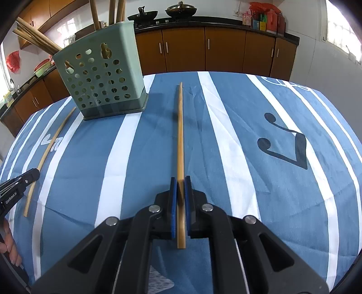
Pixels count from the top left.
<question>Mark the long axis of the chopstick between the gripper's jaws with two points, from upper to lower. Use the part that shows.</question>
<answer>(180, 82) and (181, 248)</answer>
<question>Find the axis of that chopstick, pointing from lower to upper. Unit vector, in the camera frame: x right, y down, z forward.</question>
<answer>(-0.01, -0.77, 0.64)</answer>
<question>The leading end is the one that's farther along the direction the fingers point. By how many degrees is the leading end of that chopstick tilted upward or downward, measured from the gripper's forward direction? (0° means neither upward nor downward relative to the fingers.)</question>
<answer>Upward by 36°.</answer>
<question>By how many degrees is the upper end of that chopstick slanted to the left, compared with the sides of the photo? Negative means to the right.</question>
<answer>0</answer>
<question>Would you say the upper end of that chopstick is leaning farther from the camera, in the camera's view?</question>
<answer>Yes.</answer>
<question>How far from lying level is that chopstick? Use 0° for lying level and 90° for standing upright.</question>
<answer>0°.</answer>
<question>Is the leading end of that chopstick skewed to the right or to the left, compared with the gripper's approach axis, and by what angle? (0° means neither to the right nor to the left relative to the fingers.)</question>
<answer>0°.</answer>
